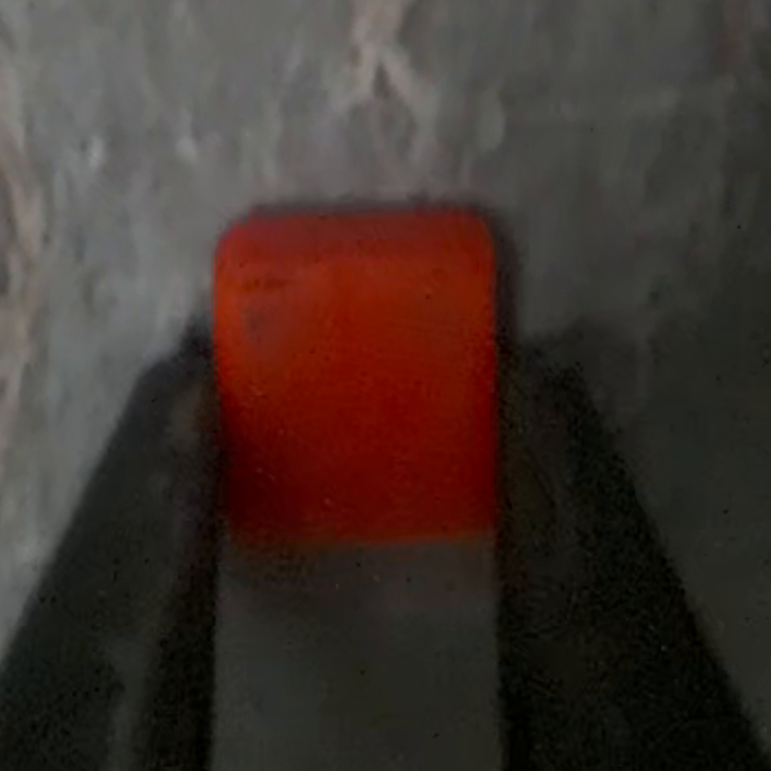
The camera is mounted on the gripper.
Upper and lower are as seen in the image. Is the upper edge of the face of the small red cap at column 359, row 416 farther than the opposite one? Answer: no
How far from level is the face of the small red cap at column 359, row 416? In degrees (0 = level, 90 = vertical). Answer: 4 degrees
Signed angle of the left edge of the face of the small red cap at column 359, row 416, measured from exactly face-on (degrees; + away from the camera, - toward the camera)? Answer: 1
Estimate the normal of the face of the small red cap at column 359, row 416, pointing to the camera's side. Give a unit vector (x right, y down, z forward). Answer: (0.00, 0.51, -0.86)
